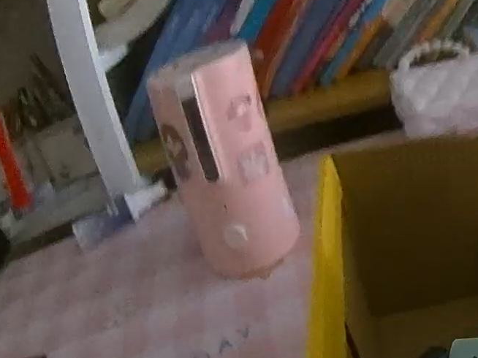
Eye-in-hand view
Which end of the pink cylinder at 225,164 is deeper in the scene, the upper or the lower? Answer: The lower end.
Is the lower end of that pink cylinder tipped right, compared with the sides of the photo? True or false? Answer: True.
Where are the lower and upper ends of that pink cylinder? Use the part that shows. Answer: 262,276 and 197,50
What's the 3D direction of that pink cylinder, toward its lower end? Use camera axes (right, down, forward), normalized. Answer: x=0.29, y=0.88, z=0.38
